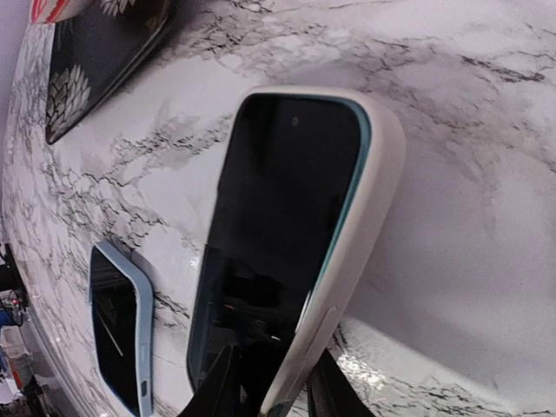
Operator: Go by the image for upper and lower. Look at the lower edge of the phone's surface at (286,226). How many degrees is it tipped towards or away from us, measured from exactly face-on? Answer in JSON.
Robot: {"direction": "towards", "degrees": 1}
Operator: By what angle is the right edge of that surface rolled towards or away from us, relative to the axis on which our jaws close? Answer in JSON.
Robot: {"direction": "towards", "degrees": 44}
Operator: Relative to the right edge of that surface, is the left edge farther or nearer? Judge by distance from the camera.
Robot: Farther.
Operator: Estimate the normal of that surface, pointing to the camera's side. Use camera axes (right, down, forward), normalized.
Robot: [-0.68, -0.06, -0.73]
